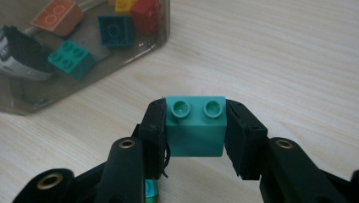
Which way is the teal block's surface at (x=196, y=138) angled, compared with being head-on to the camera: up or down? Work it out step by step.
Normal (right, down, forward): x=-0.02, y=0.53, z=-0.85
Result: Down
